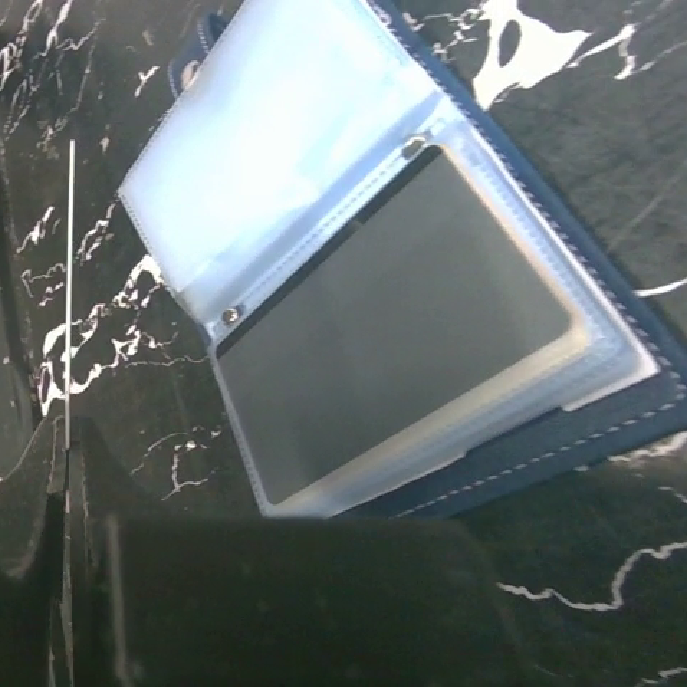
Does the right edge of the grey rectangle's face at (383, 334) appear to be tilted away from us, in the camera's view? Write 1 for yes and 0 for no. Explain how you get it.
Normal (right, down, forward): [-0.60, -0.10, -0.79]
Result: 0
